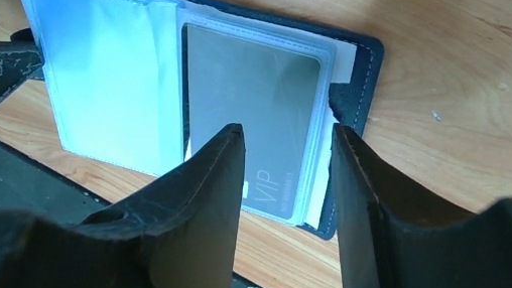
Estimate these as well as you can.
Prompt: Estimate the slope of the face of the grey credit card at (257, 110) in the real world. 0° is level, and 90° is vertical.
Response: 5 degrees

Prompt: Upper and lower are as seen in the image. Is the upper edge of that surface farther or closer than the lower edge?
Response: Closer

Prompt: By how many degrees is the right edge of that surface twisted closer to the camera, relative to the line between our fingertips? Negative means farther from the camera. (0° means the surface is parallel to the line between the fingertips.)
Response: 16

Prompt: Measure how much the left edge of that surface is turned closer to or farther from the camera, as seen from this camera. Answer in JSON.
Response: {"direction": "farther", "degrees": 24}

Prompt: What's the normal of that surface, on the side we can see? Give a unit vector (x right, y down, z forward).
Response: (-0.35, 0.57, -0.74)

